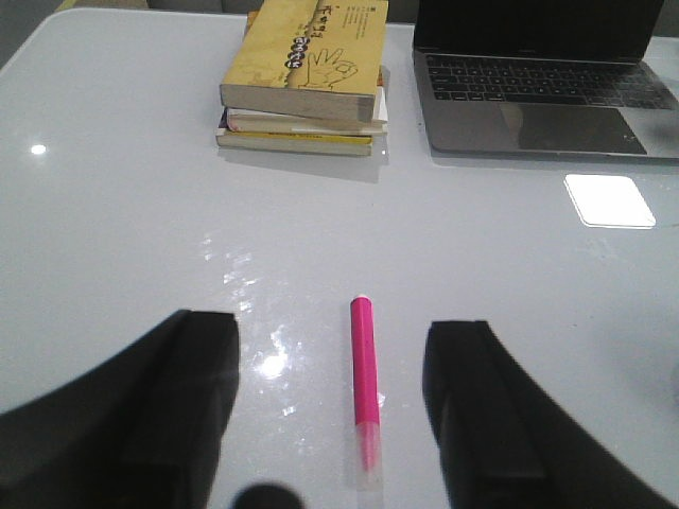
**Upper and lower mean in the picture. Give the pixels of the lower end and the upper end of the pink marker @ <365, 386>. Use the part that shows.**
<371, 488> and <360, 295>

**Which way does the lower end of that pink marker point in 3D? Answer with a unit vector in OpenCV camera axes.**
[0.02, 0.79, -0.61]

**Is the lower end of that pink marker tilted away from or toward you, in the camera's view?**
Toward me.

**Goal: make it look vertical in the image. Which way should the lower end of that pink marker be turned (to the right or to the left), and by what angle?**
Turn it 3° to the left.

